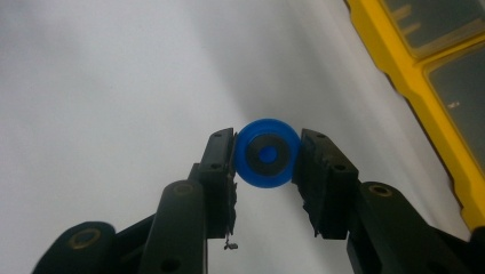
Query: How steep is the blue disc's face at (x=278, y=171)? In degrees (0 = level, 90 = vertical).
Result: 21 degrees
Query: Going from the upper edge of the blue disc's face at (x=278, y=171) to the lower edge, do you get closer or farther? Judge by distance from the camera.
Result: farther
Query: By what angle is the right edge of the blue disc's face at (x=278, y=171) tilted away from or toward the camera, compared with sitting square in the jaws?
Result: away by 4 degrees
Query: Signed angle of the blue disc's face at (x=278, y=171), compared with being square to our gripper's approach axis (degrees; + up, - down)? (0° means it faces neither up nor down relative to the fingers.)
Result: -2
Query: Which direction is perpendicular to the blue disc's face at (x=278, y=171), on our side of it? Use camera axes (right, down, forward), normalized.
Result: x=0.07, y=0.34, z=-0.94
